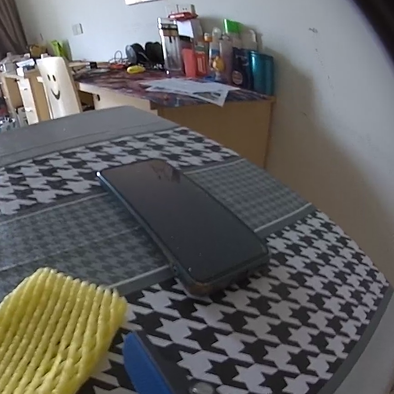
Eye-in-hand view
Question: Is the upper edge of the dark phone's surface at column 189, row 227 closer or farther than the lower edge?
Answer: Farther

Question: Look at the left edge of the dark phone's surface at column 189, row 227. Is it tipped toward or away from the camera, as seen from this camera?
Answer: Toward

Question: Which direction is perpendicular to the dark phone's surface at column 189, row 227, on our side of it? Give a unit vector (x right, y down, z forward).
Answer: (0.14, -0.86, -0.50)

